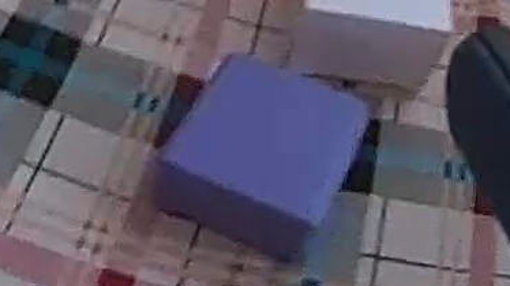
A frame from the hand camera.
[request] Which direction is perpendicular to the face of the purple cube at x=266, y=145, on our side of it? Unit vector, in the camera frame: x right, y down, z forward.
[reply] x=0.17, y=-0.54, z=-0.82
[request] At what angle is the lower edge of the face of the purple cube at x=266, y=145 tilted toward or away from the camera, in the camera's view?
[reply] toward by 34°
